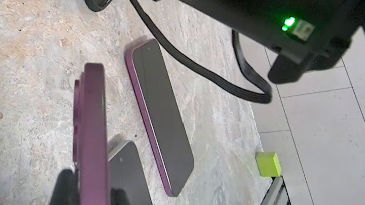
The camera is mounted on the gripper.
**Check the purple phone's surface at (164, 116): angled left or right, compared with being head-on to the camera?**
Right

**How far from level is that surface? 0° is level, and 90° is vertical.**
2 degrees

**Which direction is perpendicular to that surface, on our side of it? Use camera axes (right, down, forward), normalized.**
[0.90, -0.14, -0.41]

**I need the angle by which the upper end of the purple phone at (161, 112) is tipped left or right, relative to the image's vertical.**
Left by 17 degrees

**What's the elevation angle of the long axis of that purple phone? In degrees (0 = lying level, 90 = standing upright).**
1 degree

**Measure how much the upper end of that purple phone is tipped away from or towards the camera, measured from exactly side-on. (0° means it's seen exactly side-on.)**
Towards the camera by 17 degrees

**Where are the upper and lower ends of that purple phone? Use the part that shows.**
(140, 42) and (186, 193)

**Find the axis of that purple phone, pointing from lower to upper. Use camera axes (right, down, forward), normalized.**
[-0.27, -0.92, -0.28]

